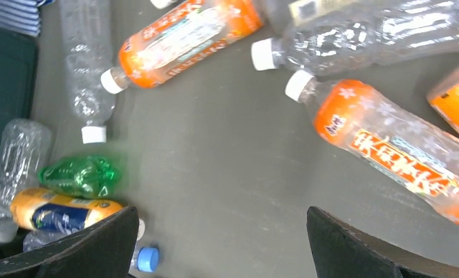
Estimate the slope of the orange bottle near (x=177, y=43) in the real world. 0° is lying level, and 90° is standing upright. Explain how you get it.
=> Ends: right (x=256, y=5); left (x=100, y=82)
Axis, left to right (right, down, forward): (0.91, -0.30, -0.29)
Up: (-0.36, -0.06, -0.93)
Result: 2°
